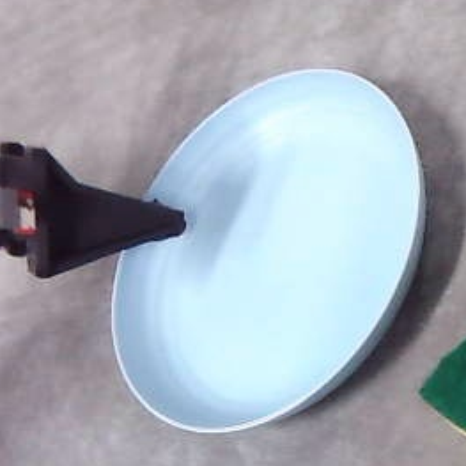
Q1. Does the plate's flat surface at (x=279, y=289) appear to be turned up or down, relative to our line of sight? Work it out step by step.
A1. Normal (right, down, forward): (-0.69, -0.41, -0.59)
Result: up

